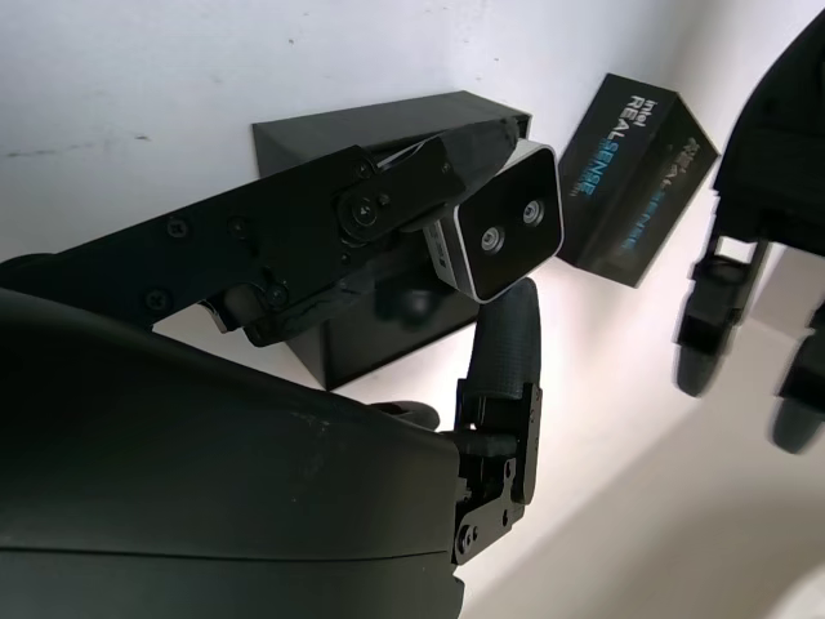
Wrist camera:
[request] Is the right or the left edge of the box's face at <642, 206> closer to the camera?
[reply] the left edge
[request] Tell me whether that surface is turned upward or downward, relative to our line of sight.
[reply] downward
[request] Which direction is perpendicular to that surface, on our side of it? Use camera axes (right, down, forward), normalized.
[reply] (0.57, 0.52, -0.64)
